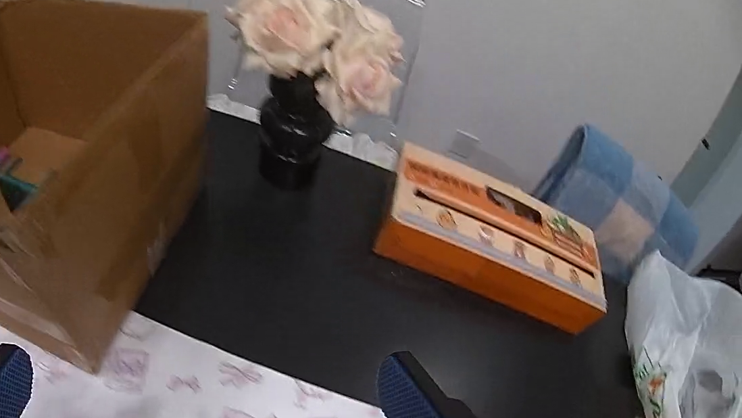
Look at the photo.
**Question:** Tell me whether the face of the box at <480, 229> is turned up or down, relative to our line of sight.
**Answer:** up

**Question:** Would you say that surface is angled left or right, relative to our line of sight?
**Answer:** right

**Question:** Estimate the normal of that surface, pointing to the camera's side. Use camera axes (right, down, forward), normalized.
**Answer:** [0.31, -0.62, -0.72]

